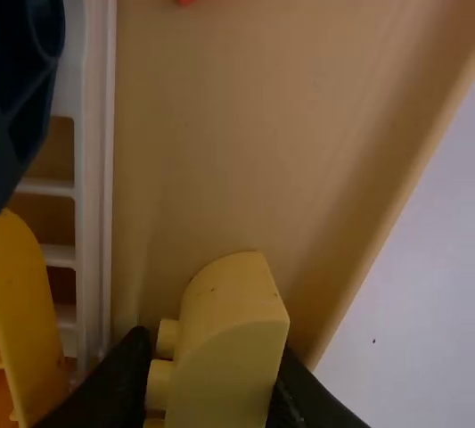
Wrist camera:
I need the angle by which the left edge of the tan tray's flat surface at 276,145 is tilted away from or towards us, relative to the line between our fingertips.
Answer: away by 2 degrees
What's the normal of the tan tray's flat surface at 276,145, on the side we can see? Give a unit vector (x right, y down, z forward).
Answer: (0.07, 0.27, -0.96)
